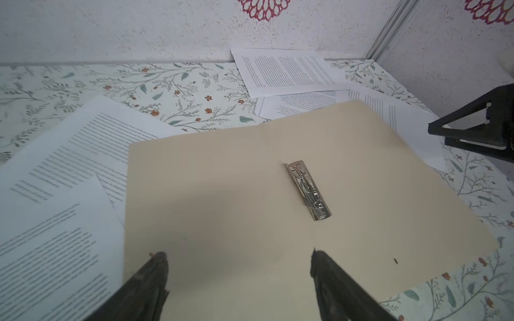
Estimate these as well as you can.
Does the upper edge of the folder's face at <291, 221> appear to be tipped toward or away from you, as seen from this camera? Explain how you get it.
Normal (right, down, forward): [0.20, -0.57, -0.80]
Result: away

